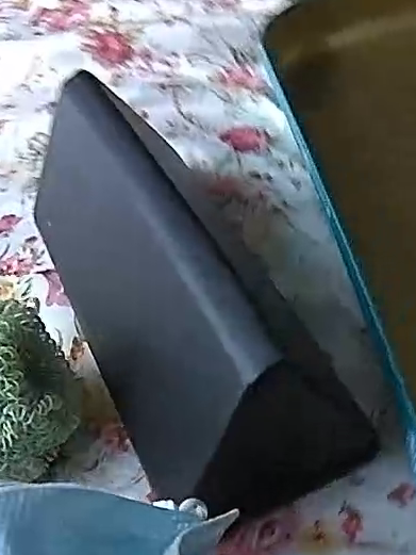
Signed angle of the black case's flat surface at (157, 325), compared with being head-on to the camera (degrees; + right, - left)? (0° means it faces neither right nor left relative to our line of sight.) -64
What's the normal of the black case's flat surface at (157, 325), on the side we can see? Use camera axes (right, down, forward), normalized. x=-0.87, y=-0.01, z=-0.49
